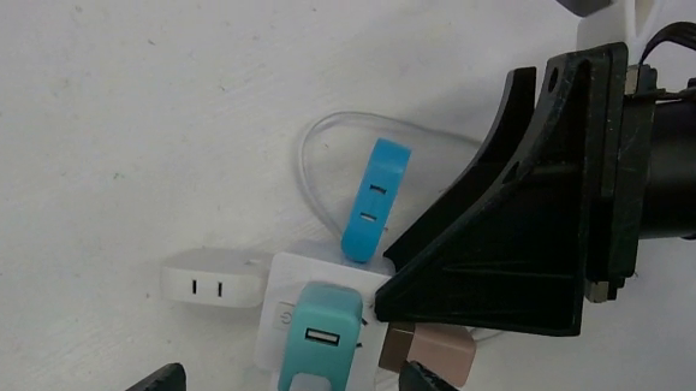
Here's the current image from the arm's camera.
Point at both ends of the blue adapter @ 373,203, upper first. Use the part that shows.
396,142 and 352,261
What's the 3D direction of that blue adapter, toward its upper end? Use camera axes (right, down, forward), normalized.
x=0.33, y=-0.94, z=-0.04
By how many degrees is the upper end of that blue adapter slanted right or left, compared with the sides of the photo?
20° right
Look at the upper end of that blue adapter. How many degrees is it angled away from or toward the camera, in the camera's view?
2° toward the camera
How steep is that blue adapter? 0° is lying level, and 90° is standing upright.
20°
